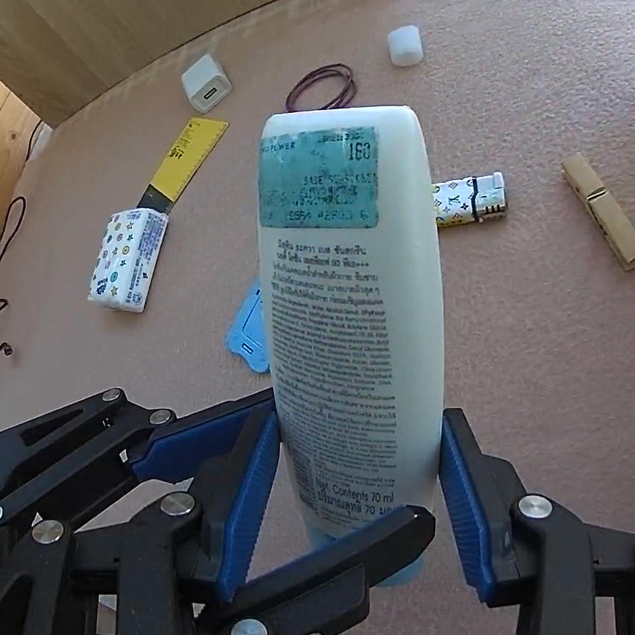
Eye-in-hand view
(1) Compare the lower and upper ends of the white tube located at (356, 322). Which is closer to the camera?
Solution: the upper end
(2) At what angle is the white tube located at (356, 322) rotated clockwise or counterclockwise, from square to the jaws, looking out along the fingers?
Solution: counterclockwise by 5 degrees
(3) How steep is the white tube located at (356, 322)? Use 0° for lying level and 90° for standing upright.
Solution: 33 degrees
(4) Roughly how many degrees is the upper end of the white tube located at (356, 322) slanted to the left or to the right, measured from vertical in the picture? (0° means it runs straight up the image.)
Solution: to the left by 5 degrees
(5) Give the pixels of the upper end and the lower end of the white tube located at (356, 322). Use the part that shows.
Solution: (336, 108) and (376, 535)
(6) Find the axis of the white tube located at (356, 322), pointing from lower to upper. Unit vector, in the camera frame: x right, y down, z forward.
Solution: (-0.11, -0.94, -0.31)
